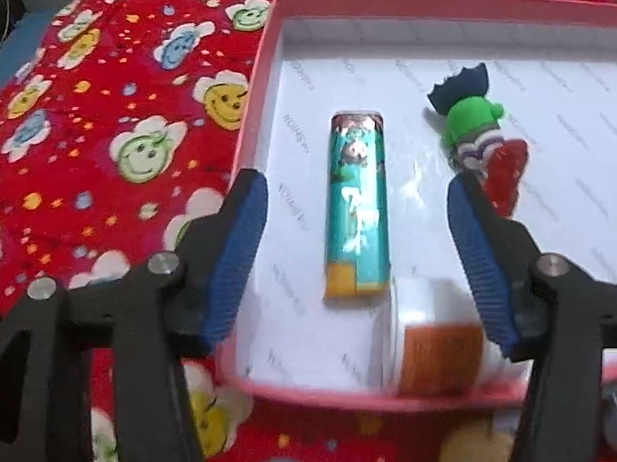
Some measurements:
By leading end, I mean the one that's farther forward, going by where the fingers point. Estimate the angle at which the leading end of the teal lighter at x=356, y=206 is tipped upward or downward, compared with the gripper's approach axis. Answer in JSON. {"direction": "up", "degrees": 36}
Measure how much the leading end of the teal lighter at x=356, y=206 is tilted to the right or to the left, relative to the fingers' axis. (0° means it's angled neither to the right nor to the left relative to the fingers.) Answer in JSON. {"direction": "none", "degrees": 0}
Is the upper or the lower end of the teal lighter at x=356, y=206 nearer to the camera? the lower end
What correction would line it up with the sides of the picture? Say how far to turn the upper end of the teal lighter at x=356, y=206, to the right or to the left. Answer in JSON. {"turn": "none", "degrees": 0}
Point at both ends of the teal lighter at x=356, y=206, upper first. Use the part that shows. x=355, y=112 and x=356, y=300
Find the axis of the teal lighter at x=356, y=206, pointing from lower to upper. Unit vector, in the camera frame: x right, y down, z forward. [0.05, -0.95, 0.30]
